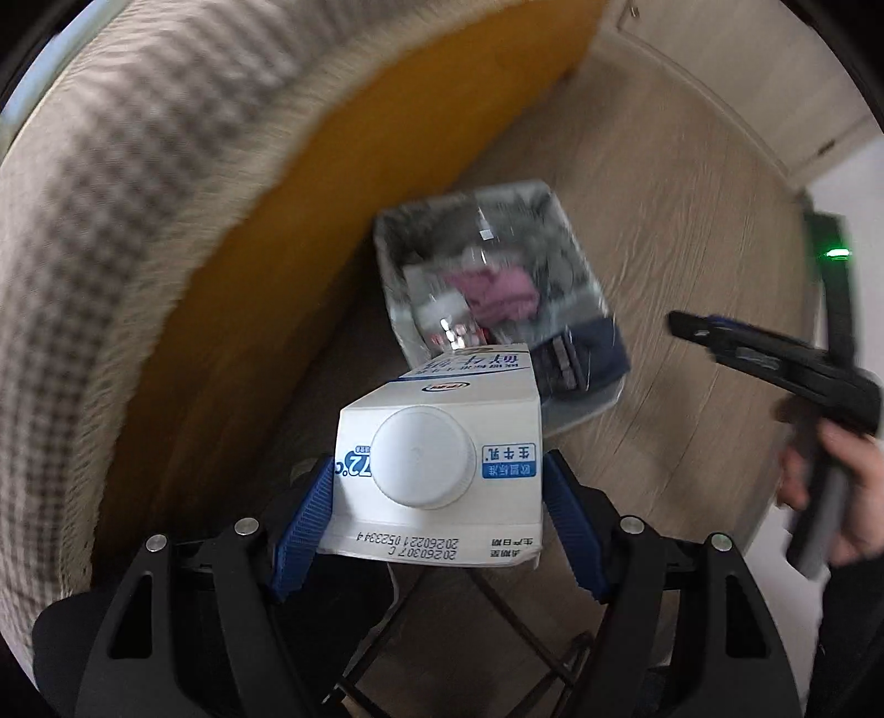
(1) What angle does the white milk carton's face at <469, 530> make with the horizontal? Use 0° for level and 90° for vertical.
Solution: 25°
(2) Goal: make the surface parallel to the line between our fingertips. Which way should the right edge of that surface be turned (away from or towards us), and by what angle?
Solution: Turn it 12° away from us
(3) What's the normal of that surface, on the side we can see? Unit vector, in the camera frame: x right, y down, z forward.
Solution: x=-0.19, y=-0.47, z=-0.86
